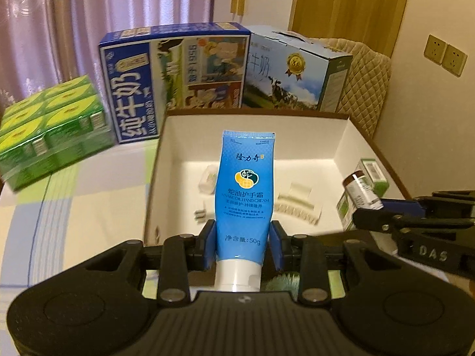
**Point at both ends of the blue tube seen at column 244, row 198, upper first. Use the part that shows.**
column 251, row 131 and column 237, row 265

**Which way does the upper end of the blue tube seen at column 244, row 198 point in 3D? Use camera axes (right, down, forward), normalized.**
[0.10, -0.77, 0.63]

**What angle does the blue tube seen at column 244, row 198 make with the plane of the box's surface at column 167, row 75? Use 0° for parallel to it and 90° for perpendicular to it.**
65°.

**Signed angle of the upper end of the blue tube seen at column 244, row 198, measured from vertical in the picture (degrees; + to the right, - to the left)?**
6

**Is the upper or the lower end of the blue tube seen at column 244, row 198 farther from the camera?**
The upper end.

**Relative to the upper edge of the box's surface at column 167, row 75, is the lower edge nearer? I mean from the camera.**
No.

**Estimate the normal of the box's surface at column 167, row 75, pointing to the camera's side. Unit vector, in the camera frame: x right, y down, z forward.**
[0.32, 0.71, -0.63]

